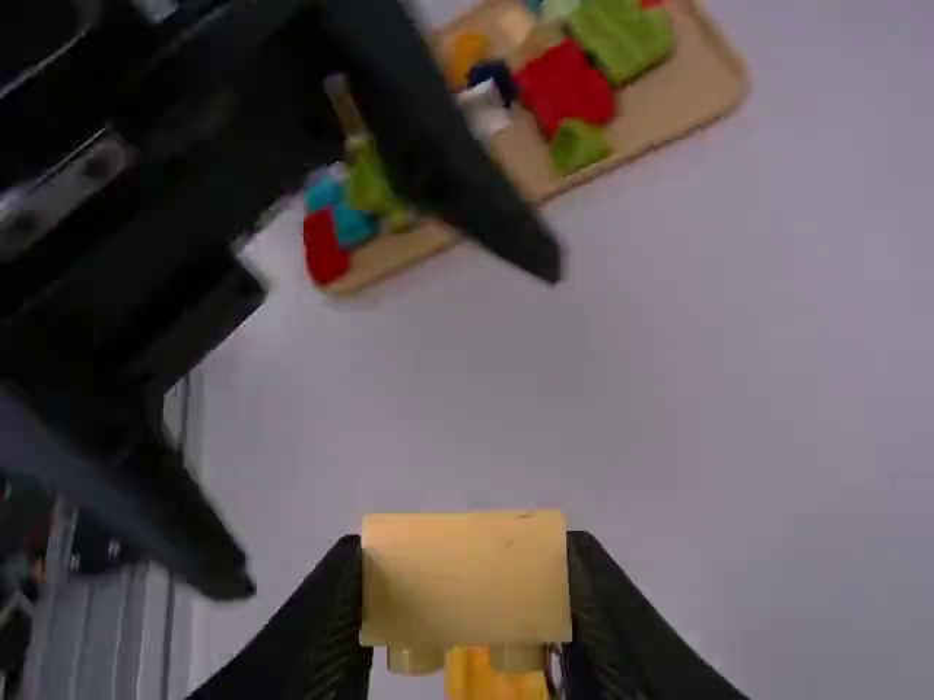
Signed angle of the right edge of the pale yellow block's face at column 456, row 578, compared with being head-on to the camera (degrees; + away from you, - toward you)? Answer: -3
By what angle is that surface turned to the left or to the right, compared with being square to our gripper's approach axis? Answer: left by 1°
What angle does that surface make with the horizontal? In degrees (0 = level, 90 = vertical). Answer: 24°
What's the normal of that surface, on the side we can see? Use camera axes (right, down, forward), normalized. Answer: x=-0.03, y=-0.31, z=-0.95
